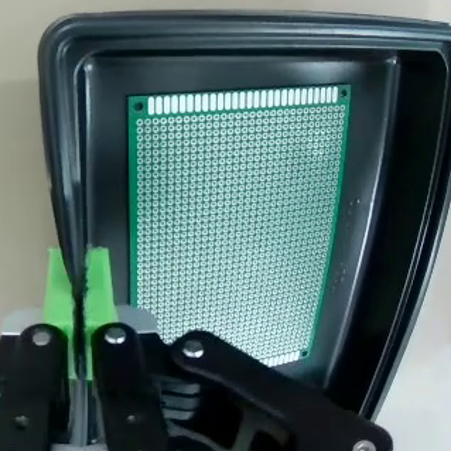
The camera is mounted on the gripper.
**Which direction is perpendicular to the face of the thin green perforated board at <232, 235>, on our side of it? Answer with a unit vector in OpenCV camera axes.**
[0.35, 0.45, -0.82]

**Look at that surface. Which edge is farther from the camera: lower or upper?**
the lower edge

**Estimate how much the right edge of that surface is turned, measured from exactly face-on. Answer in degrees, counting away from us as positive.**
24

